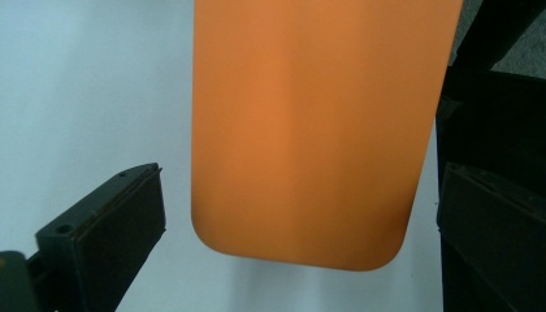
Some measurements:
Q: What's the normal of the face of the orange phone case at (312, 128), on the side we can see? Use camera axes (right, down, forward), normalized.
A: x=-0.10, y=0.24, z=-0.97
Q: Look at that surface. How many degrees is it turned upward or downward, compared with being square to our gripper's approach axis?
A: Upward by 4 degrees.
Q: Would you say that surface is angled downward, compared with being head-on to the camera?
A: Yes.
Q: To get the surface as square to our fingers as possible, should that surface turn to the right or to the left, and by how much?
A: Turn it to the right by 6 degrees.
